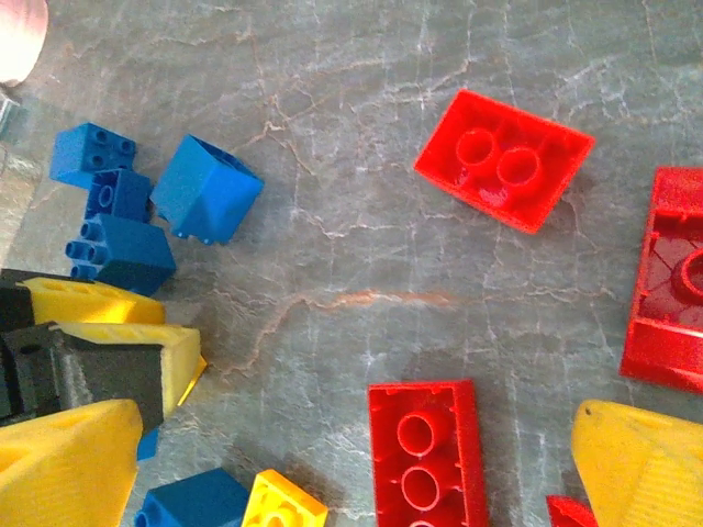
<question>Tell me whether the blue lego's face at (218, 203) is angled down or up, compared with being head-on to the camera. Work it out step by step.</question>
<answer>Normal (right, down, forward): x=0.64, y=0.58, z=-0.51
Result: Down.</answer>
